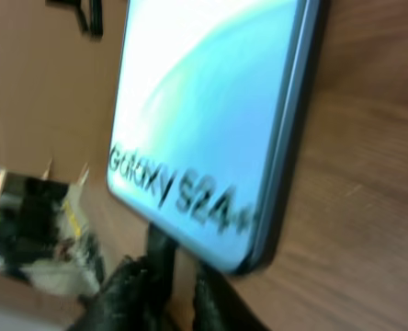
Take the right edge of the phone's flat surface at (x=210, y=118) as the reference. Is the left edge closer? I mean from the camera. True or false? false
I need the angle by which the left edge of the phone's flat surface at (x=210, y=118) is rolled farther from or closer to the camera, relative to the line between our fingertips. farther by 52 deg
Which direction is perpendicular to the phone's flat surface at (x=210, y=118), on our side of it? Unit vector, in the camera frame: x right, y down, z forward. x=-0.73, y=-0.05, z=-0.68
